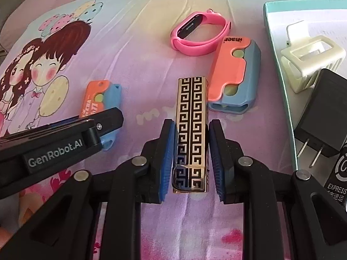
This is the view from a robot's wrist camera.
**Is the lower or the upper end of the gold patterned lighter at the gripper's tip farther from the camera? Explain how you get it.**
Ends: upper x=193, y=76; lower x=188, y=192
Axis, lower to upper (right, down, forward): x=0.09, y=-0.91, z=0.40
Result: Upper

